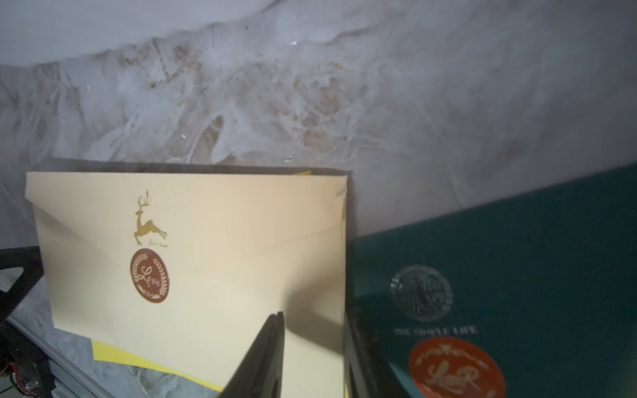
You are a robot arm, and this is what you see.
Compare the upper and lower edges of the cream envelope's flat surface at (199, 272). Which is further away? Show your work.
Normal (right, down, forward): [-0.33, 0.20, -0.92]
Result: lower
